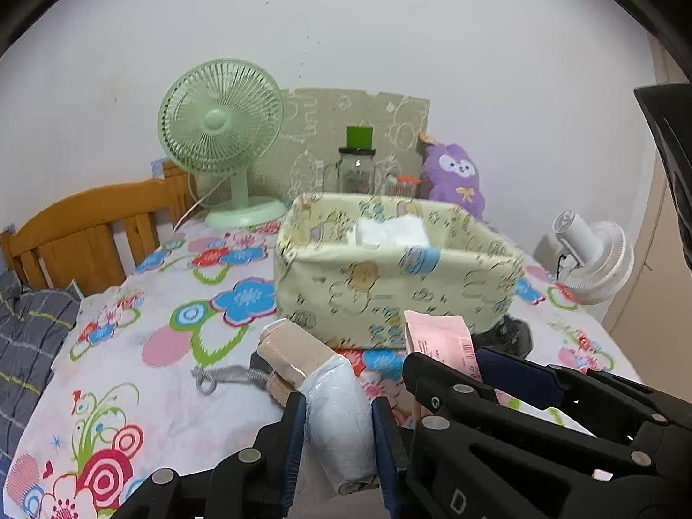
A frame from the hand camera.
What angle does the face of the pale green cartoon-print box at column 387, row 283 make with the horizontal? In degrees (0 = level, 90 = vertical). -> 89°.
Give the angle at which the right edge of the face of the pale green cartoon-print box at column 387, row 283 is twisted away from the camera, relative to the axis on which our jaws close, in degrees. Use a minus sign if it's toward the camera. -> 3
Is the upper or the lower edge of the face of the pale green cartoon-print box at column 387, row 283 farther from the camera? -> The lower edge.
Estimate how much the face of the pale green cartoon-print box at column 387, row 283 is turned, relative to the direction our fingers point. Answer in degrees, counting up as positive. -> -26
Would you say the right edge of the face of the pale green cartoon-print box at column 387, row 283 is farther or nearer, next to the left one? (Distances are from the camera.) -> Farther.
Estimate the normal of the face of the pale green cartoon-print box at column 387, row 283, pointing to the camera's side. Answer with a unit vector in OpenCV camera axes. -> (0.09, 0.46, -0.88)
